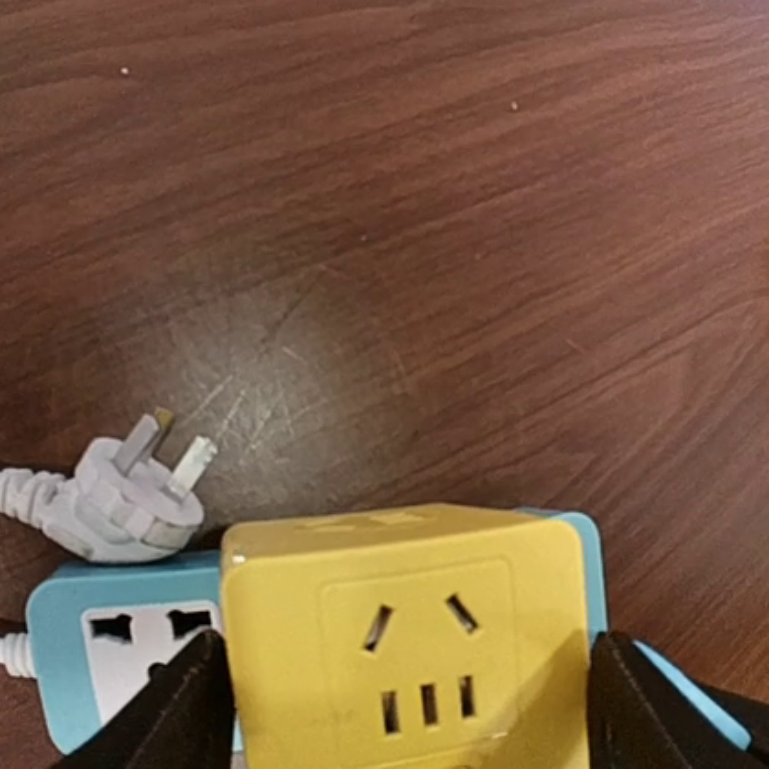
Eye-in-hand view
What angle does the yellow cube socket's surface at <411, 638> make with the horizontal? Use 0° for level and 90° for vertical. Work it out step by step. Normal (right, down, forward): x=0.23, y=-0.11, z=-0.97
Up: x=0.31, y=-0.14, z=-0.94
Result: 5°.
